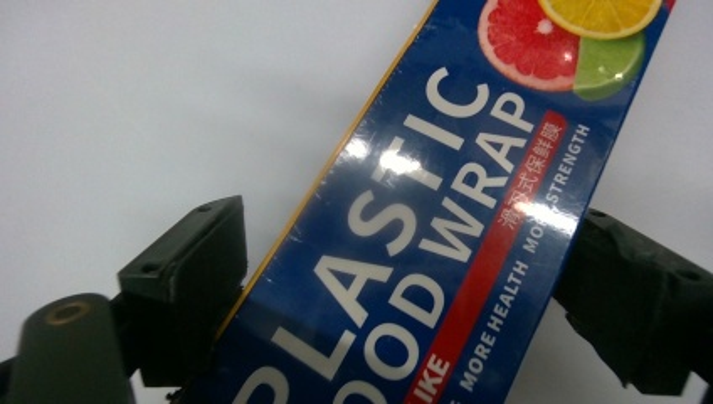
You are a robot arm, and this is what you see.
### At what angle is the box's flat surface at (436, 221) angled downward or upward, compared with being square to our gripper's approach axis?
33° upward

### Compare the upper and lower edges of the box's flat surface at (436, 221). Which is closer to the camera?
The lower edge

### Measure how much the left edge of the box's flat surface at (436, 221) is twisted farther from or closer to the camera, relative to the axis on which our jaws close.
4° farther from the camera

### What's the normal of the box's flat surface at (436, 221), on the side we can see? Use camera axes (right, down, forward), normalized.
(-0.07, -0.25, -0.96)

